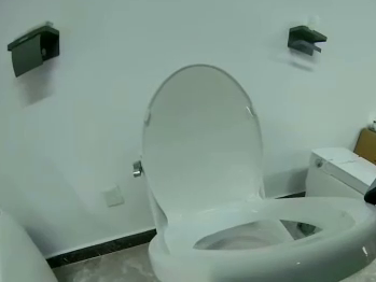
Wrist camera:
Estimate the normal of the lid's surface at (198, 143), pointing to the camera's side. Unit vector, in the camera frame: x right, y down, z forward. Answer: x=0.14, y=0.01, z=-0.99
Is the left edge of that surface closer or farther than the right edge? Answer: closer
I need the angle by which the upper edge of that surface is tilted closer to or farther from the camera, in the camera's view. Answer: closer by 2 degrees
